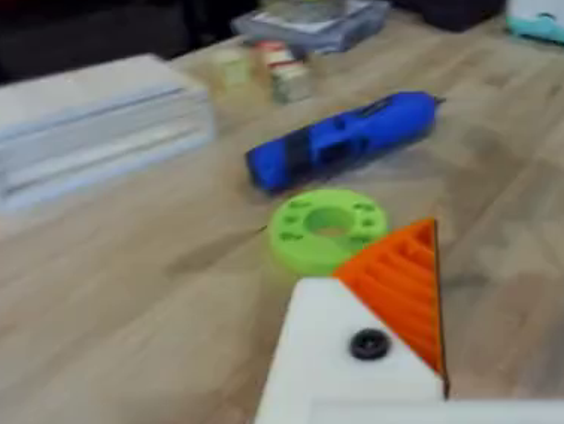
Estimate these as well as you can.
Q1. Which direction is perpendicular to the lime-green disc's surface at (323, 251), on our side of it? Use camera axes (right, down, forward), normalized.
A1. [-0.10, -0.78, -0.62]

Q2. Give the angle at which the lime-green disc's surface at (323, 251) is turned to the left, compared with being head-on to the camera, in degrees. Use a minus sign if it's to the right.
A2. 5

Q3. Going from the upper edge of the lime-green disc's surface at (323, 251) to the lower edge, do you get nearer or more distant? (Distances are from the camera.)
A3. Nearer.

